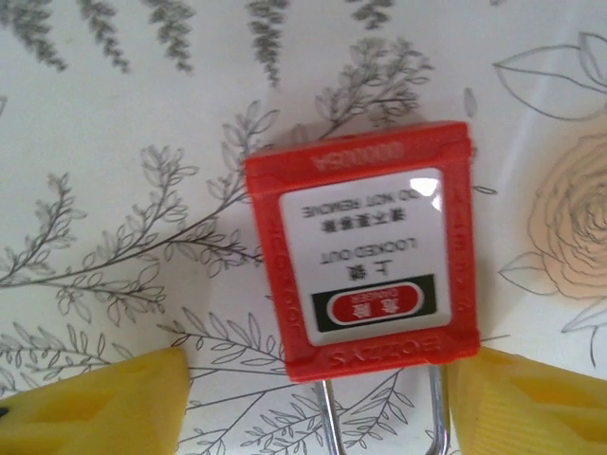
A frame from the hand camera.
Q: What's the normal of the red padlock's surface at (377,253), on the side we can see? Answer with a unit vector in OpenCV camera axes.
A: [0.00, 0.32, -0.95]
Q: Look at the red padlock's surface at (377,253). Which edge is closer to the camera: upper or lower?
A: Upper.
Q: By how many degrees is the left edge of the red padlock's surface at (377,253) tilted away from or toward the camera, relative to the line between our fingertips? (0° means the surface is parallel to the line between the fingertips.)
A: 1° toward.
